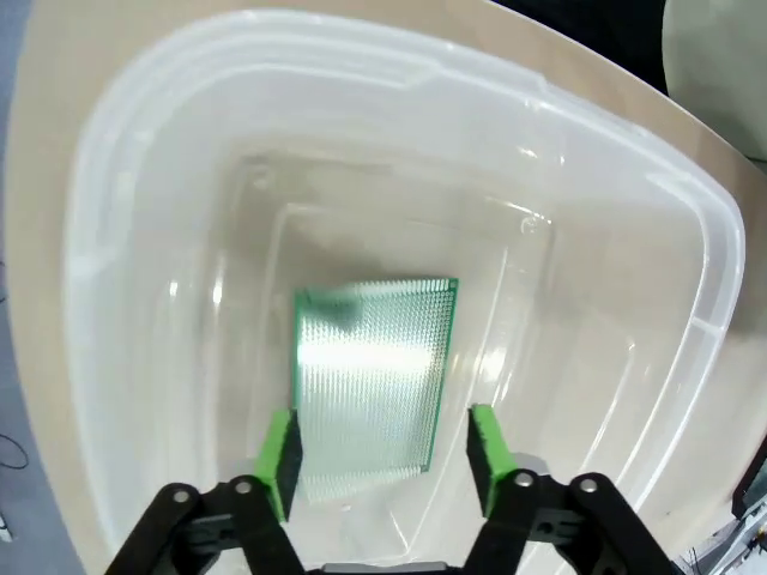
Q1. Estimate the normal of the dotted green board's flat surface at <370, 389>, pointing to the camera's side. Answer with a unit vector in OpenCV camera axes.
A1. (0.27, 0.33, -0.90)

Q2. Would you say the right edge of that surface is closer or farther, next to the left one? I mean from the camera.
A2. Farther

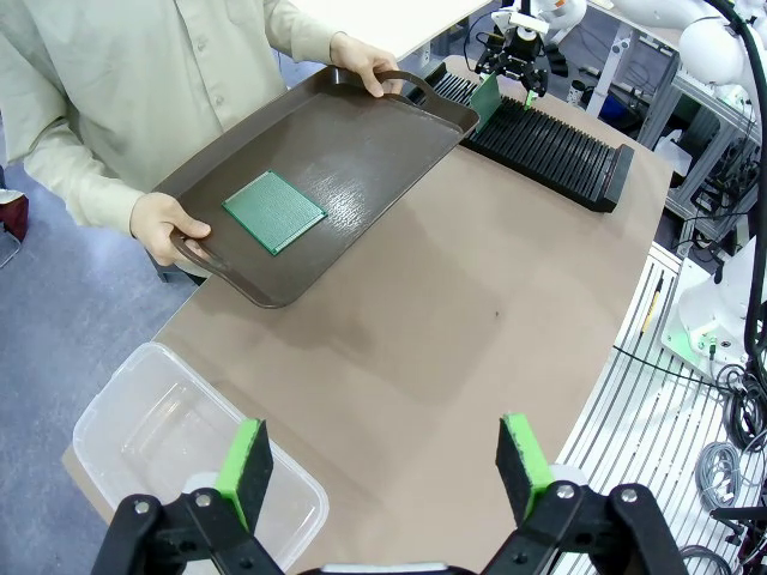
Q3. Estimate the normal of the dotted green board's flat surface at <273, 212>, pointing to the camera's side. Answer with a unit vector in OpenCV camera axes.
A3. (-0.05, -0.52, -0.85)

